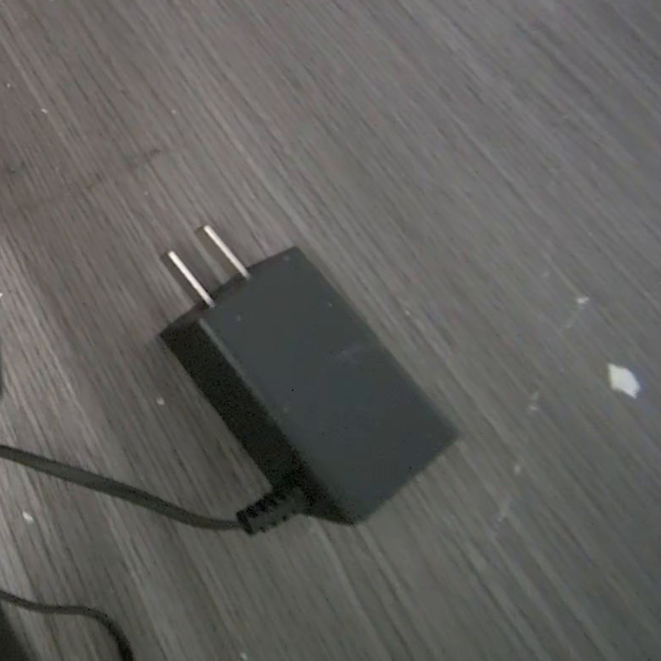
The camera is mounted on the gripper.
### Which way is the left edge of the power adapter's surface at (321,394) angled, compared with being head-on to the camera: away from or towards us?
Towards us.

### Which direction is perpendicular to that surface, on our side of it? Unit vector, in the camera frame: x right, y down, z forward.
[0.56, -0.18, -0.81]

